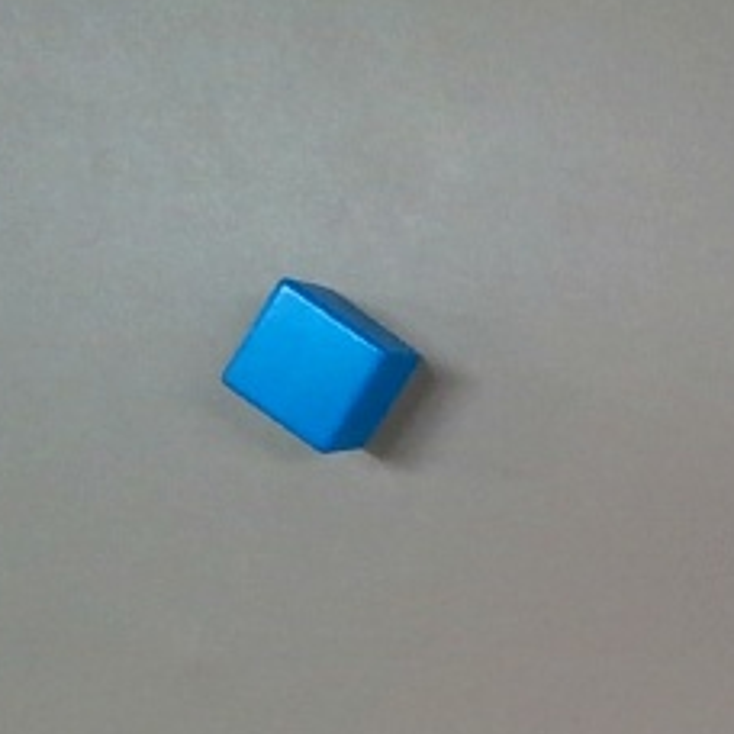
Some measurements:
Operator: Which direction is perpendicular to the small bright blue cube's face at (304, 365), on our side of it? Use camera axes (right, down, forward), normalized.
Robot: x=-0.31, y=0.04, z=-0.95
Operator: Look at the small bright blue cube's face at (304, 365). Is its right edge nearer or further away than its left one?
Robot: Nearer.
